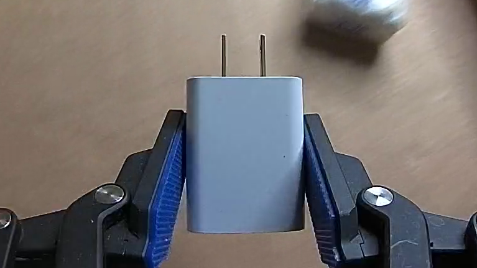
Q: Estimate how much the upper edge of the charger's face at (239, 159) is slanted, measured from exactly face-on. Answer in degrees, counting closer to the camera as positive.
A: -1
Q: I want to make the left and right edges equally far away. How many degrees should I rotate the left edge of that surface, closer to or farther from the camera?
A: turn it 1° farther from the camera
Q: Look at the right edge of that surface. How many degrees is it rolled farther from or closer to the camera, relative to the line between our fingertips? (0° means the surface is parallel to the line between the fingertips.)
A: 1° farther
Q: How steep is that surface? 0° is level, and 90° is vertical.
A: 10°
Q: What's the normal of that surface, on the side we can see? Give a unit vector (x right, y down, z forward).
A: x=0.02, y=-0.08, z=-1.00
